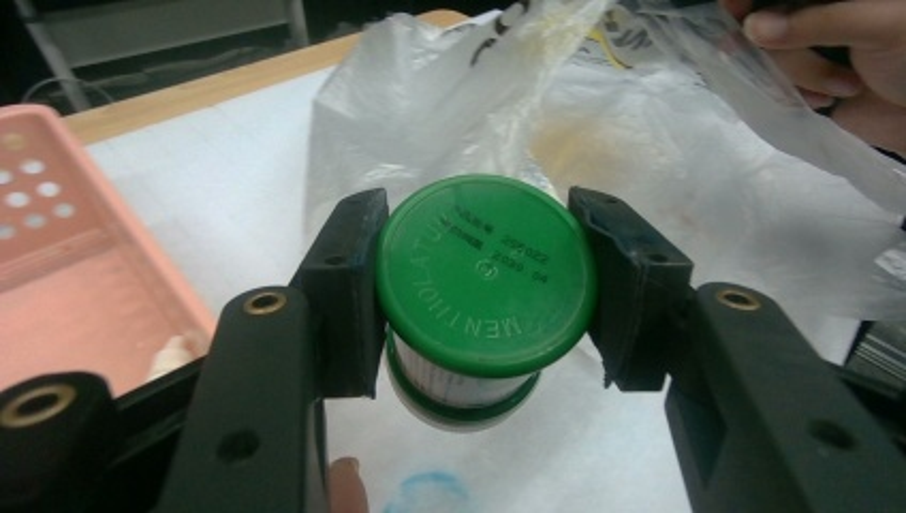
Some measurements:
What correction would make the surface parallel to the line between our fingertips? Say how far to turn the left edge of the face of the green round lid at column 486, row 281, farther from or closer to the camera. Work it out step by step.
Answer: Normal (right, down, forward): x=0.03, y=-0.46, z=-0.89
Line between the fingertips: x=1.00, y=0.00, z=0.00
Result: turn it farther from the camera by 2 deg
